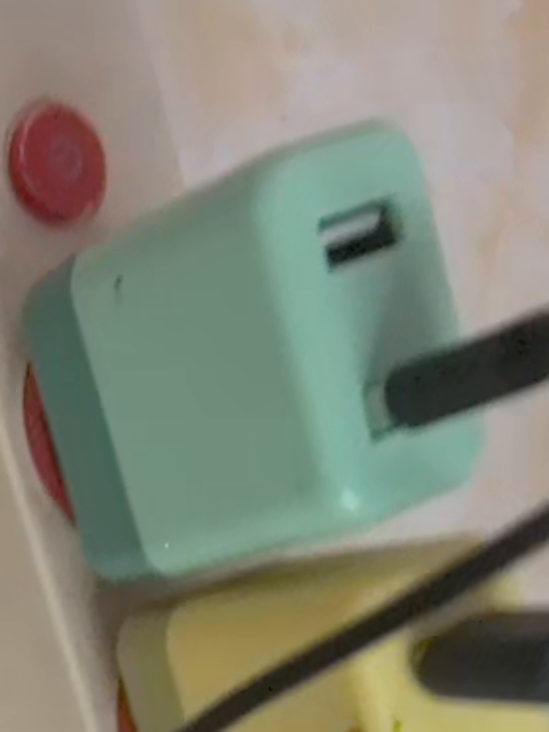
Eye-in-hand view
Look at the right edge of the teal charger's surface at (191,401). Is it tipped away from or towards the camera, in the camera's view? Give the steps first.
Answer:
Normal (right, down, forward): x=-0.60, y=0.18, z=-0.78
Result: Towards the camera
